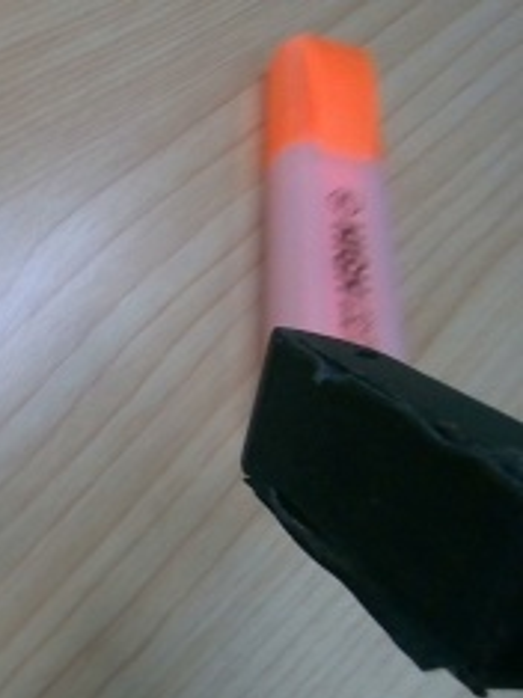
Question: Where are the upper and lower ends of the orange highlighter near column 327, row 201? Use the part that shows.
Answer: column 322, row 29 and column 331, row 361

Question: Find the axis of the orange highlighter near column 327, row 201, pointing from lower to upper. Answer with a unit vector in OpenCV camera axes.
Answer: x=0.02, y=-0.85, z=0.53

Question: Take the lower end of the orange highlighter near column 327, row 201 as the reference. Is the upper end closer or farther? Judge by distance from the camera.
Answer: farther

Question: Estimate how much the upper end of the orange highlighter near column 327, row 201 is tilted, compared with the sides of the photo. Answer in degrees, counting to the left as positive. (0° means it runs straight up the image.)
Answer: 2

